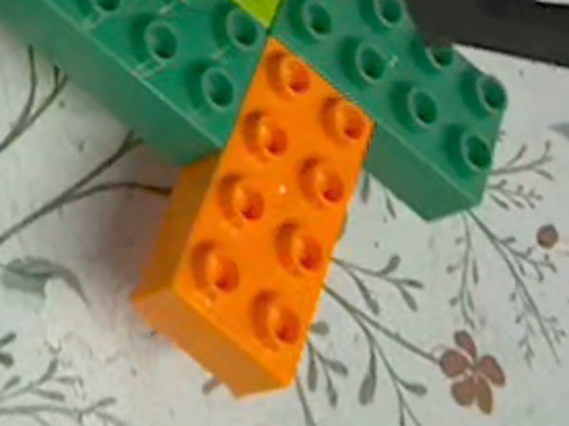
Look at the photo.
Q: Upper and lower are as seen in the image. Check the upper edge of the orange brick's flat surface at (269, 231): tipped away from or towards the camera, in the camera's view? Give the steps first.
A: Normal (right, down, forward): (0.51, -0.18, -0.84)
Result: Away from the camera.
